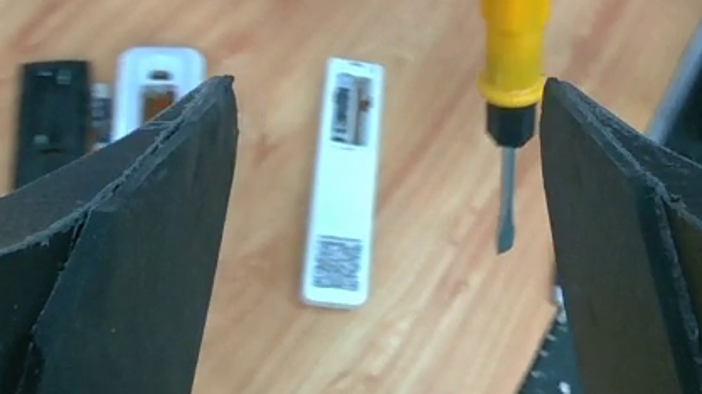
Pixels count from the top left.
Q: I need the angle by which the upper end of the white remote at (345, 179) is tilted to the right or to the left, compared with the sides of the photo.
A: 7° right.
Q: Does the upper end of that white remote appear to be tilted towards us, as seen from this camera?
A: No.
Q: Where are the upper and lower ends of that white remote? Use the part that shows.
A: (360, 59) and (329, 308)
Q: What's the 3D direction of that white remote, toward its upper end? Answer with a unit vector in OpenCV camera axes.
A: (0.11, -0.95, 0.29)
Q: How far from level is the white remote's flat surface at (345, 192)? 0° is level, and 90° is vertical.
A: 2°.
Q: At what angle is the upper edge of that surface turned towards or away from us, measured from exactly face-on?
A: 16° away.
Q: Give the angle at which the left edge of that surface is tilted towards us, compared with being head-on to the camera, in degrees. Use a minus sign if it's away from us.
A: 8
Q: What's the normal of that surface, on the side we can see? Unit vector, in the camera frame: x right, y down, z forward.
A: (0.14, -0.28, -0.95)
